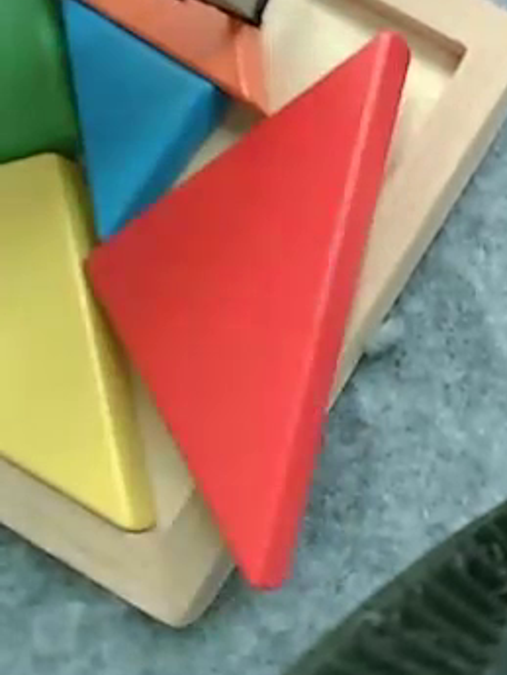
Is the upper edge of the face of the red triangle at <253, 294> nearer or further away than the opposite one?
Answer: Further away
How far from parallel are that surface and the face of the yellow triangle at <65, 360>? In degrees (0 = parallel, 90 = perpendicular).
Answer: 16 degrees
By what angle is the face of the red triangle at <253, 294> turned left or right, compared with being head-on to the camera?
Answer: Left by 40 degrees
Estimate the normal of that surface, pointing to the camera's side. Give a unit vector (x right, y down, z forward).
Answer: [-0.62, -0.21, -0.76]
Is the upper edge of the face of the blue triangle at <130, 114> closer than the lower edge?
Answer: No
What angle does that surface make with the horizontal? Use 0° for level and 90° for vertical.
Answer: 0 degrees
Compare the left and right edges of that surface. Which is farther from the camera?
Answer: Left
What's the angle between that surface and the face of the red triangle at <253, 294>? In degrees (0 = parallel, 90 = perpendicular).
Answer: 15 degrees
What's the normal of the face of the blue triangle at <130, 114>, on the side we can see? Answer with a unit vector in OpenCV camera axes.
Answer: [-0.41, -0.13, -0.90]
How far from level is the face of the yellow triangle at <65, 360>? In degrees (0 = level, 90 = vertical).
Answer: 1 degree
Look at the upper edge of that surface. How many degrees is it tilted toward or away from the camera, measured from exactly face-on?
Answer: Away by 6 degrees
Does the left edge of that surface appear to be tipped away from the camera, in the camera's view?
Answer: Yes
